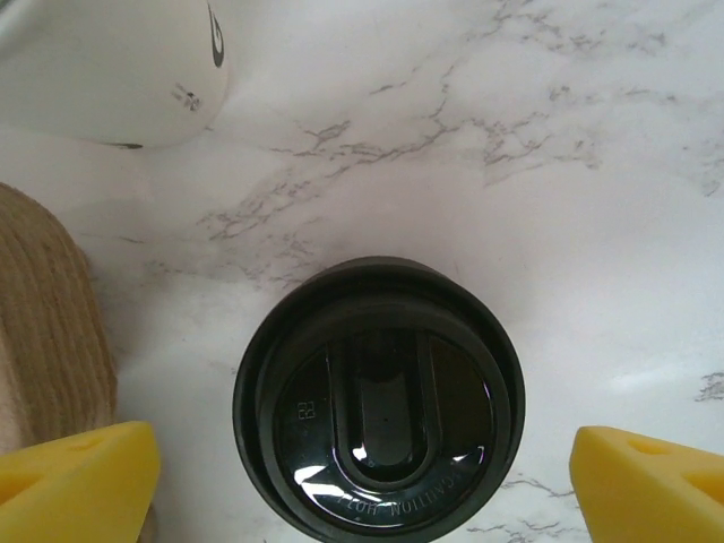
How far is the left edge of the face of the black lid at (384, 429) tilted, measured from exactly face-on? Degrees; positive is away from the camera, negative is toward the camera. -5
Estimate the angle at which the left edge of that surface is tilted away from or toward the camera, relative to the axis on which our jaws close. toward by 2 degrees
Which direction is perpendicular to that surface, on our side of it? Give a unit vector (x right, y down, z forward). [0.03, 0.06, -1.00]
